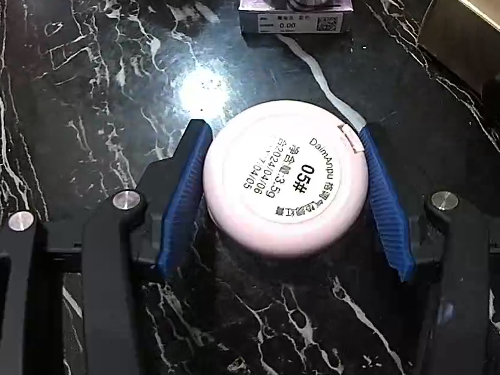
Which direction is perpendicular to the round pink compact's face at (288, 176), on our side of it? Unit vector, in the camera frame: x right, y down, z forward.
x=-0.07, y=-0.22, z=-0.97
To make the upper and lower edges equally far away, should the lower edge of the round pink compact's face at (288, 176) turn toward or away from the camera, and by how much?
turn it 14 deg away from the camera
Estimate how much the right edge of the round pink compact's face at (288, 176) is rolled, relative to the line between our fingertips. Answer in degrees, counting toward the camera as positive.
0
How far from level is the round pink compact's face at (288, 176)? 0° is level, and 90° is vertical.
2 deg
